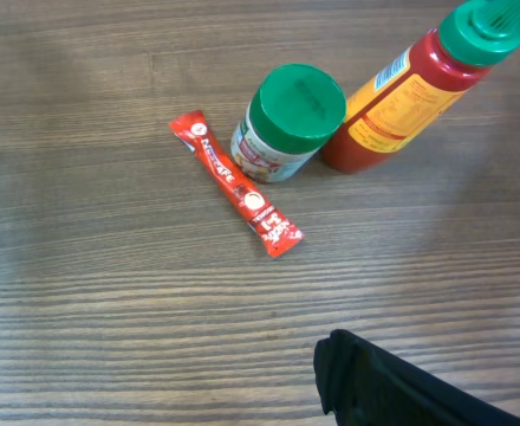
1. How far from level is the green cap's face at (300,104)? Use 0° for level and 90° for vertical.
4 deg
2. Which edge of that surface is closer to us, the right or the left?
the left edge
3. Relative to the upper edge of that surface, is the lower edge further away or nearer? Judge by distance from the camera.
nearer
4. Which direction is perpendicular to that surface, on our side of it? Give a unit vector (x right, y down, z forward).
x=0.27, y=-0.27, z=-0.92
